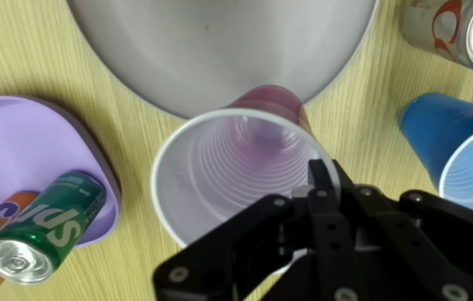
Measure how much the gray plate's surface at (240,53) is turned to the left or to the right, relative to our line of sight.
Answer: to the left by 6 degrees
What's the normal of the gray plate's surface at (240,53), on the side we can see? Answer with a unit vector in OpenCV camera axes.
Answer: (-0.12, 0.42, -0.90)
